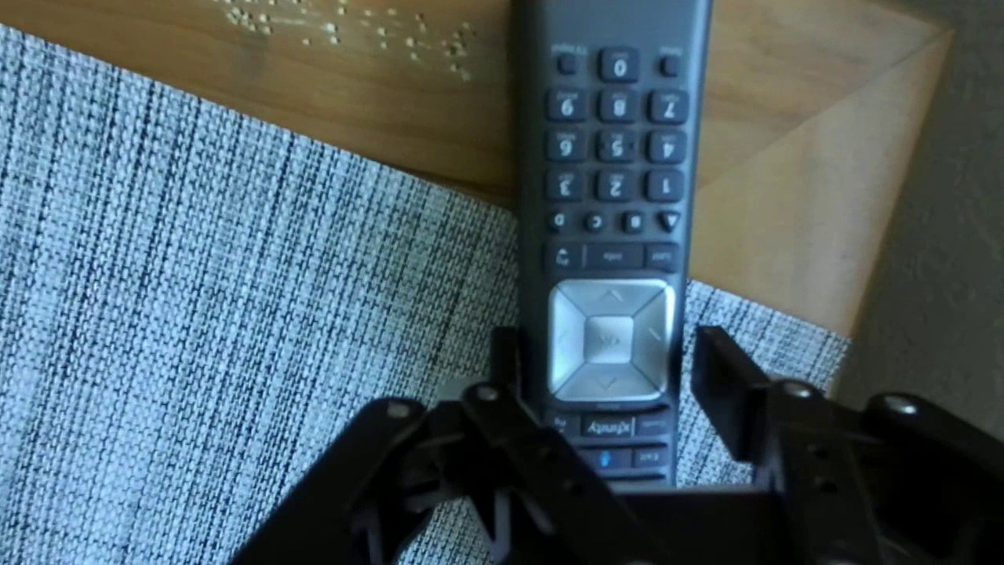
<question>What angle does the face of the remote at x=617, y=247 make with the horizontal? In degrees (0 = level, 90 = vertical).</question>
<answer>3°.</answer>
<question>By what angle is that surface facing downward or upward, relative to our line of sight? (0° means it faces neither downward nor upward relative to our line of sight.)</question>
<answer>Downward by 5°.</answer>
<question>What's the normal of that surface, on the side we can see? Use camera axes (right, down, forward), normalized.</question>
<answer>[0.03, 0.15, -0.99]</answer>
